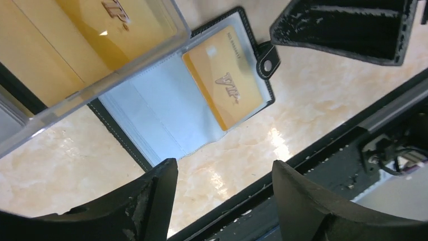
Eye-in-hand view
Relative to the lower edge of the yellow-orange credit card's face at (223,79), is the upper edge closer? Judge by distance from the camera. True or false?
true
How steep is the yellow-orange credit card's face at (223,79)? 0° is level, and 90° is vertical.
7°
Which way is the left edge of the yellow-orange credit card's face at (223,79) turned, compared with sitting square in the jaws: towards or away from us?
towards
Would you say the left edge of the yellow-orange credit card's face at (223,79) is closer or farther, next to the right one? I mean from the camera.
closer
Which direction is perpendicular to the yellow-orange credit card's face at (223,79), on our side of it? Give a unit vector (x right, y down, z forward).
x=0.39, y=0.30, z=-0.87
